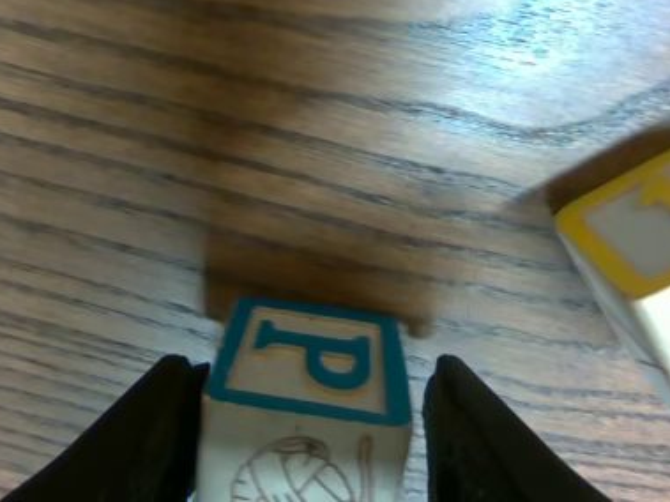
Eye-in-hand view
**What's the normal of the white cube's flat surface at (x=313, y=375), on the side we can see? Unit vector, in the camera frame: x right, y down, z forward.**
(0.12, -0.87, -0.47)

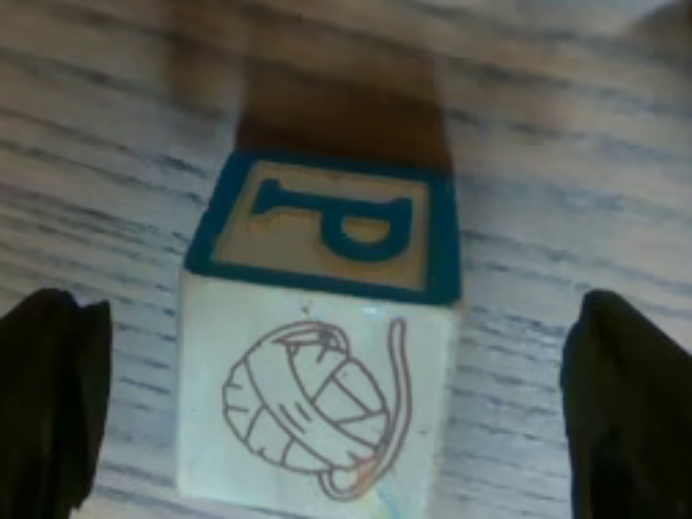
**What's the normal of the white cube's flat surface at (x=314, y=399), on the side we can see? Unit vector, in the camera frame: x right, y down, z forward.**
(-0.09, 0.53, -0.84)

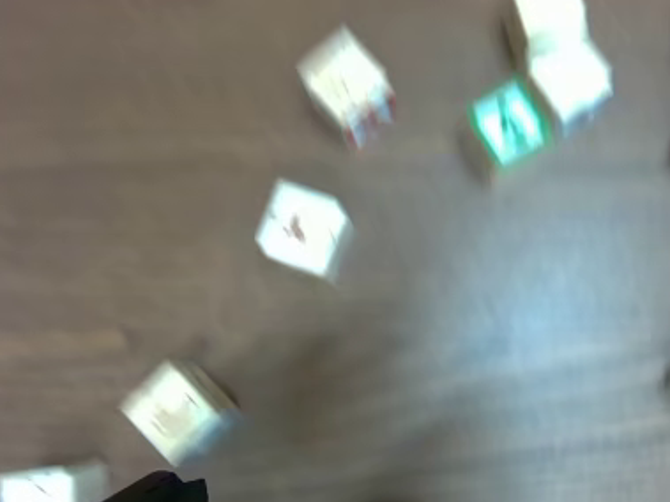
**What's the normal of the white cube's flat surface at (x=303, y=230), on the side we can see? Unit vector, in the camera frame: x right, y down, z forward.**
(-0.19, -0.17, -0.97)

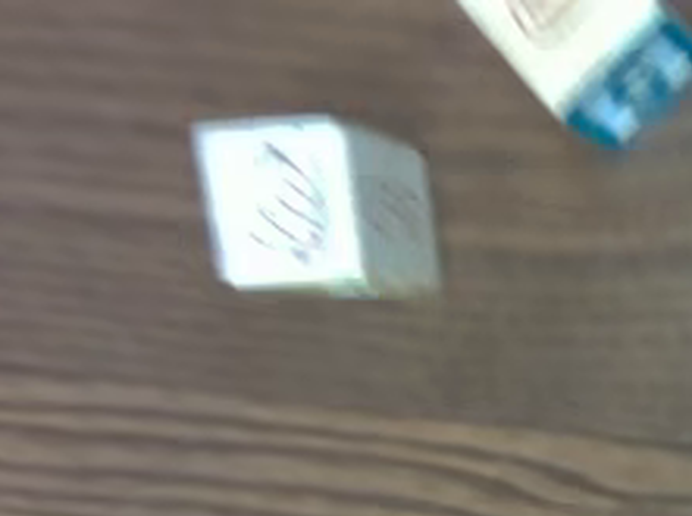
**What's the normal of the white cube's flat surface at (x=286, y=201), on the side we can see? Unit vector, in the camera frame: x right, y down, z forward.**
(-0.56, -0.08, -0.83)

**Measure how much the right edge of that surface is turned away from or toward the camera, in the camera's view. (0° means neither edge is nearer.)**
36 degrees toward

